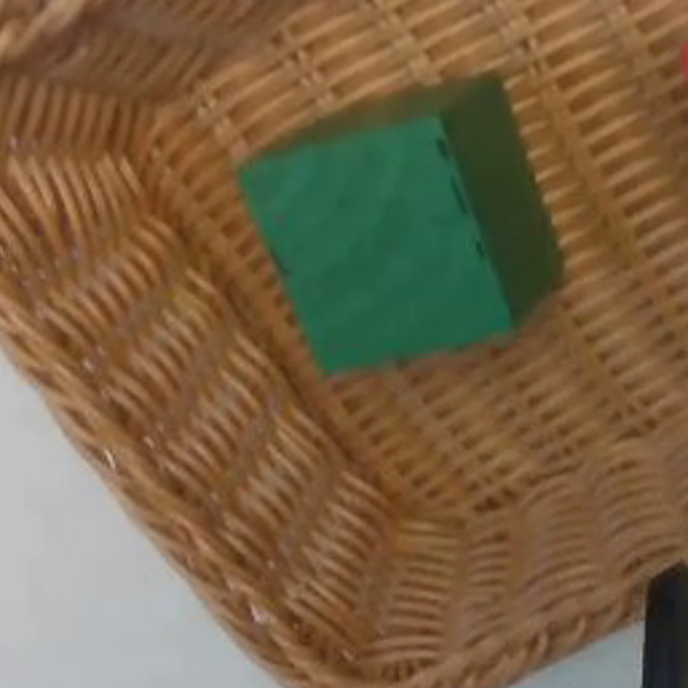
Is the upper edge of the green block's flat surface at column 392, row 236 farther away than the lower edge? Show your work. Normal (right, down, forward): (-0.33, 0.34, -0.88)
Result: no
